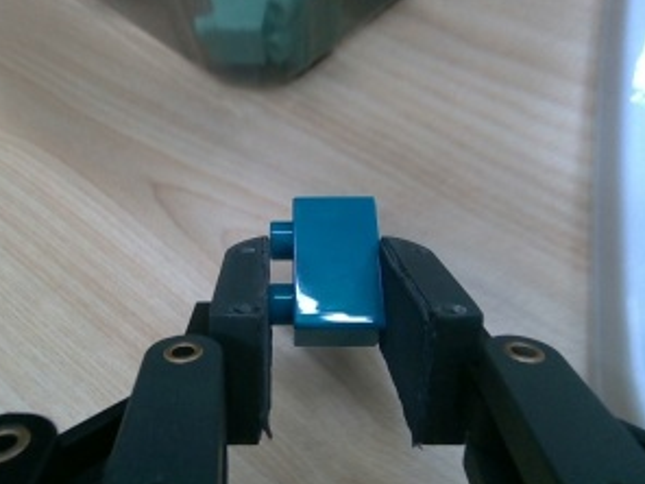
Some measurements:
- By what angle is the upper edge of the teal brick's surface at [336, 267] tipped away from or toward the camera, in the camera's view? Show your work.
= Normal (right, down, forward): [0.07, -0.56, -0.83]
Result: 31 degrees away from the camera
